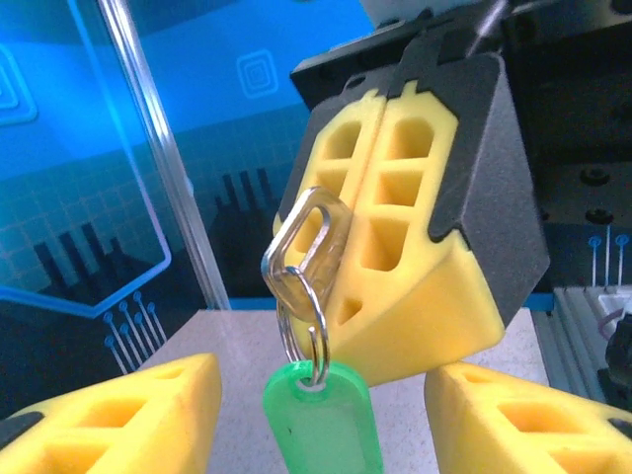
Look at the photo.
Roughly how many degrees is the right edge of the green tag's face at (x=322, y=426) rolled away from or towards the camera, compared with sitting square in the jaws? towards by 2°
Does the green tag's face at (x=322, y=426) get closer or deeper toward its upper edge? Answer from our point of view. closer
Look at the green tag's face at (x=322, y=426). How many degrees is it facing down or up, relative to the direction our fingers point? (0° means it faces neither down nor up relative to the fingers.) 0°
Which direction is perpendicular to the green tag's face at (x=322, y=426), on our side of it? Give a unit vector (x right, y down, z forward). (-0.05, 0.46, -0.89)
